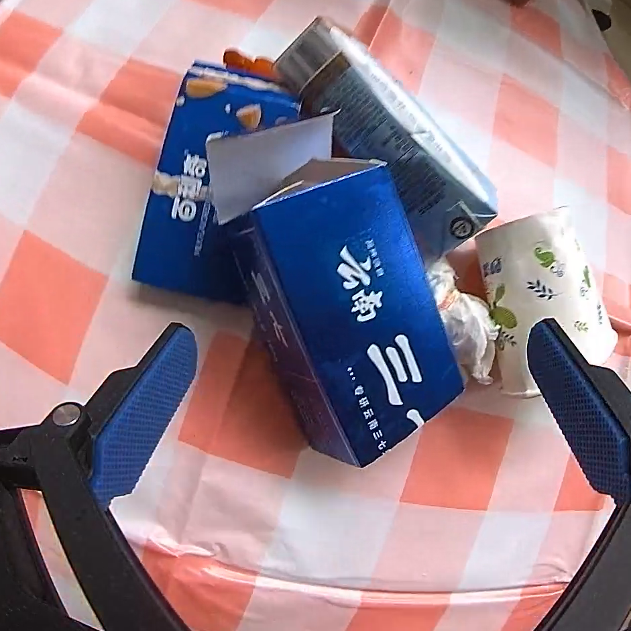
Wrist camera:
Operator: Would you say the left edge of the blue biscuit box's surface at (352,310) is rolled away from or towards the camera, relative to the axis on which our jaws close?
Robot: towards
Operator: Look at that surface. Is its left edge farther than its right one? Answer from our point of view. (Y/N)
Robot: N
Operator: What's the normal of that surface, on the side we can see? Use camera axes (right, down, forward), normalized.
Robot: (0.27, 0.09, -0.96)
